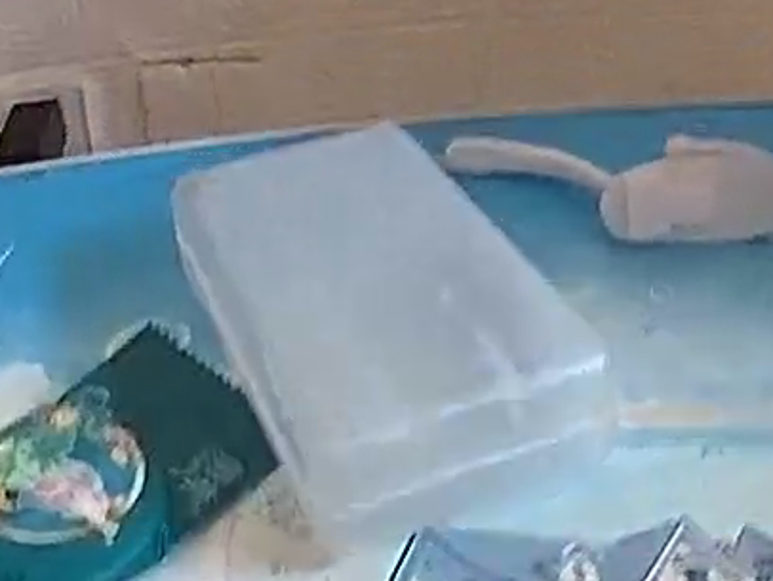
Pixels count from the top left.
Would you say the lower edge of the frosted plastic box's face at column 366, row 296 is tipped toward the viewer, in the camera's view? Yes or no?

Yes

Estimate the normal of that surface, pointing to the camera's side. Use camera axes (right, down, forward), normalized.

[-0.08, -0.82, -0.56]

